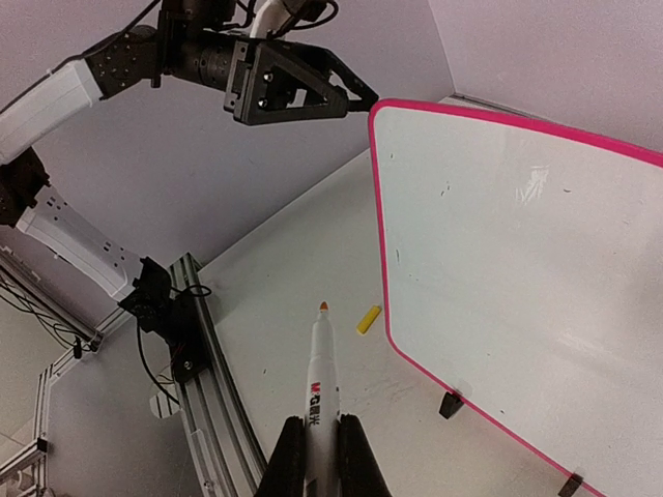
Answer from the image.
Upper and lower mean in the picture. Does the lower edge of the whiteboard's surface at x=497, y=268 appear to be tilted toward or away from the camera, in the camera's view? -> away
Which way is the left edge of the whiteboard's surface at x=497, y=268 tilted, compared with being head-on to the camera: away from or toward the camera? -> away
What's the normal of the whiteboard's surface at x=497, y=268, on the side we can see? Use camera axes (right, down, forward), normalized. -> x=-0.77, y=0.43, z=-0.47
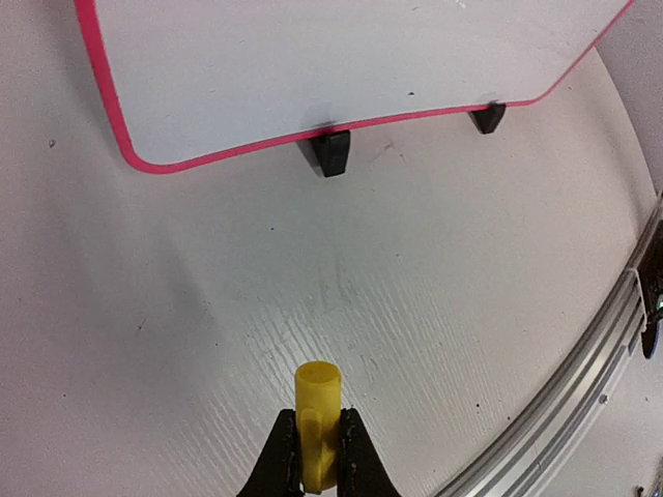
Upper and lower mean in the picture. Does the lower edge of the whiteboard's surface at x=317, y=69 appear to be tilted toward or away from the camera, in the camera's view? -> away
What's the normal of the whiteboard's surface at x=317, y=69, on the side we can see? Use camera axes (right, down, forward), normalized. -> x=0.42, y=0.88, z=-0.23
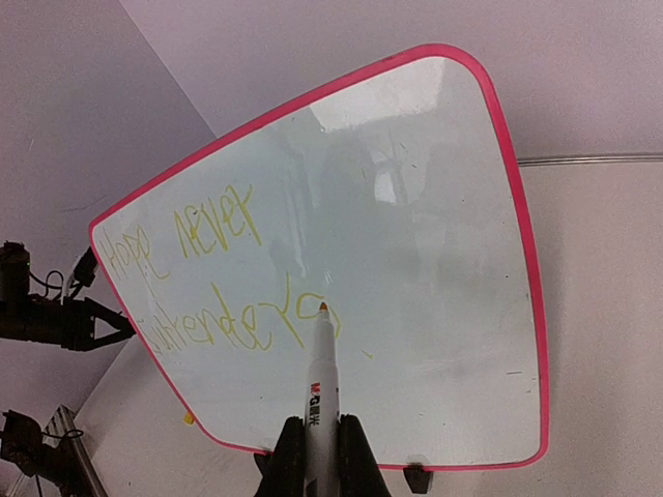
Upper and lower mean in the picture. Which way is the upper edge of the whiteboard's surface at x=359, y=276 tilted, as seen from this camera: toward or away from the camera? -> toward
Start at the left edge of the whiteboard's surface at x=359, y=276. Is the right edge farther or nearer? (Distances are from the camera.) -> nearer
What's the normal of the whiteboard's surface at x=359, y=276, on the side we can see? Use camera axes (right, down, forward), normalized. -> x=-0.36, y=0.43, z=-0.83
